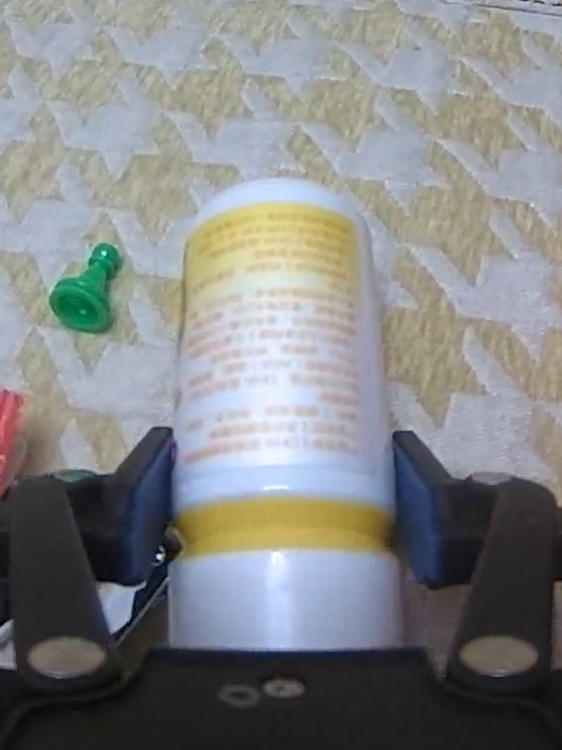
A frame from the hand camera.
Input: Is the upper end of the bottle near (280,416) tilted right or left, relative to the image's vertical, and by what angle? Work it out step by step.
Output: Ends: upper (275,179); lower (286,651)
Result: Left by 1 degree.
